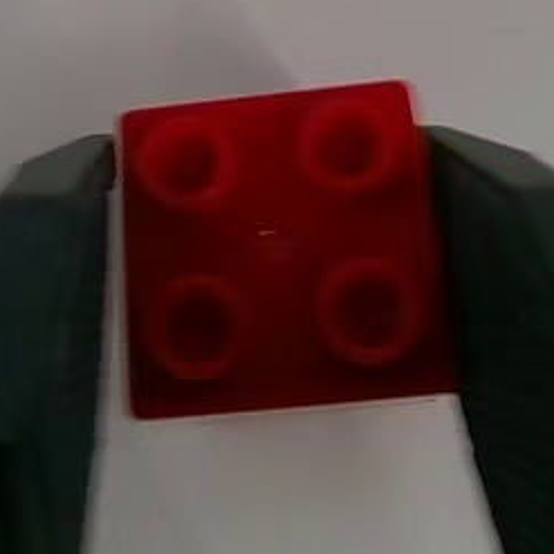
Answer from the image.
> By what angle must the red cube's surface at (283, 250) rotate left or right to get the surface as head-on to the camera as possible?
turn it right by 2 deg
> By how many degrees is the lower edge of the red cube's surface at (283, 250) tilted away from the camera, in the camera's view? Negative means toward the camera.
-5
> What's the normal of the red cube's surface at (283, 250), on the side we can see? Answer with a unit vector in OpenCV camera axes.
[-0.04, -0.05, -1.00]
